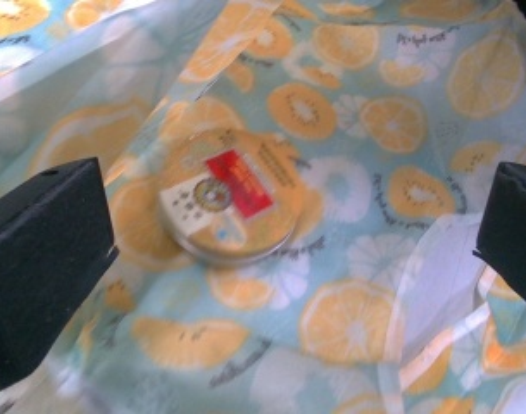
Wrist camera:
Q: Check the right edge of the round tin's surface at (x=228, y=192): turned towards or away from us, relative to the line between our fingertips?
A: away
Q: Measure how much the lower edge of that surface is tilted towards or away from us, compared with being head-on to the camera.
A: towards by 30°
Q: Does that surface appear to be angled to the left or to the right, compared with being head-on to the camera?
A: right
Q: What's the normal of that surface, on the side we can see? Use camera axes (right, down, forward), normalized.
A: (0.27, -0.47, -0.84)
